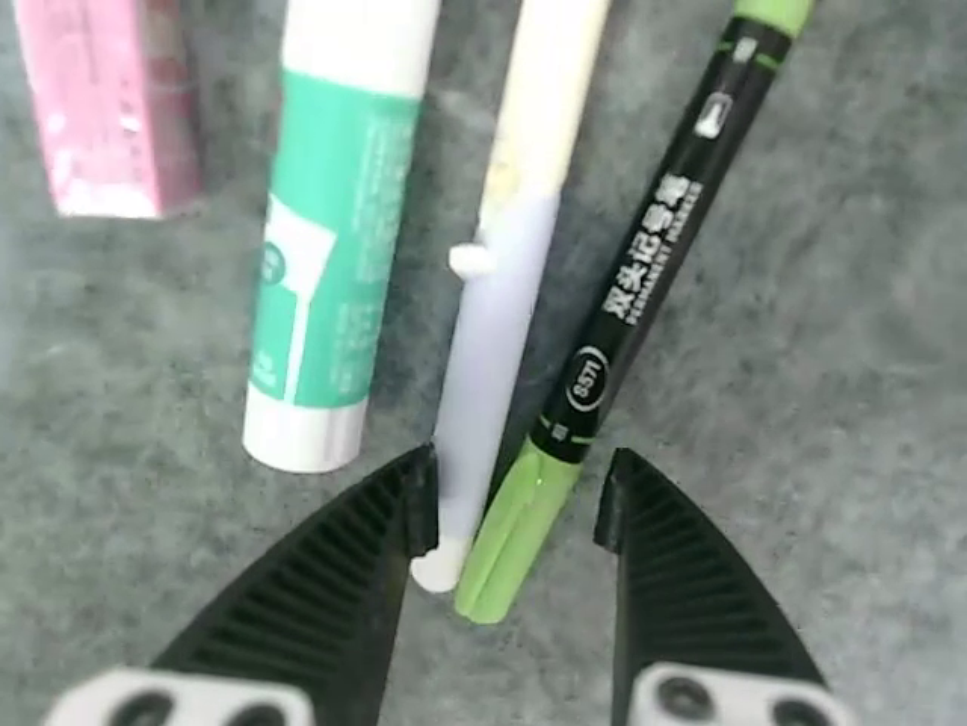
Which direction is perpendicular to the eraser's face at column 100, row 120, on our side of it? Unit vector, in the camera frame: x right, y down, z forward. [0.07, 0.37, -0.92]
